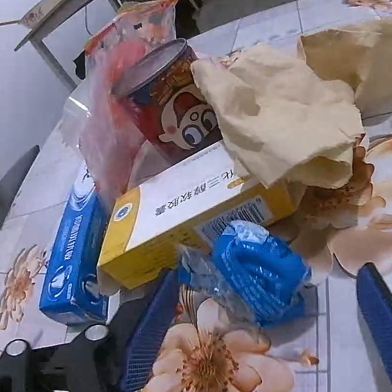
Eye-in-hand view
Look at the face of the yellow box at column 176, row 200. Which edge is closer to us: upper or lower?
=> the lower edge
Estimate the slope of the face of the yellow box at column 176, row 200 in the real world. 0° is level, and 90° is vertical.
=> 10 deg
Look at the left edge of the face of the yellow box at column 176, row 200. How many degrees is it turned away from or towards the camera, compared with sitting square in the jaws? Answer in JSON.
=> {"direction": "away", "degrees": 24}
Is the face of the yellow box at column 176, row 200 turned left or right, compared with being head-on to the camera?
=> left
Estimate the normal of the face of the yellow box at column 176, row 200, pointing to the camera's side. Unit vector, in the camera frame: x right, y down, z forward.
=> x=-0.52, y=-0.69, z=-0.50
